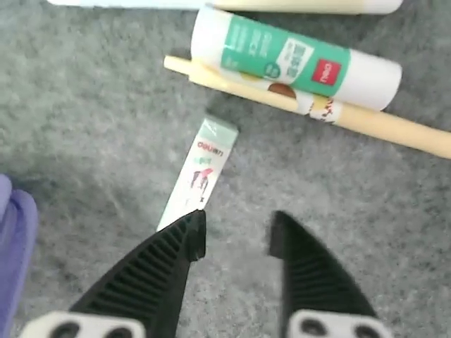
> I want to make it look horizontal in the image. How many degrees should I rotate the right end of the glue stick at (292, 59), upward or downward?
turn it upward by 17°
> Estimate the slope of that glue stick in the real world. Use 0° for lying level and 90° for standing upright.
1°
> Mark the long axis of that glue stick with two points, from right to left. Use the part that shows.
(396, 91) and (193, 28)
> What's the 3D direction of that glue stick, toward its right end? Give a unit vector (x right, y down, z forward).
x=0.96, y=0.29, z=-0.01
